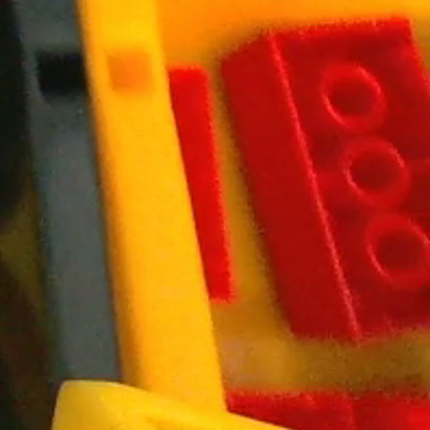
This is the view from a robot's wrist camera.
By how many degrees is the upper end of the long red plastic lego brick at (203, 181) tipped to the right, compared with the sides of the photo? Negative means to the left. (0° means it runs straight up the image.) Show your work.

Ends: upper (183, 66); lower (224, 301)
Result: -10

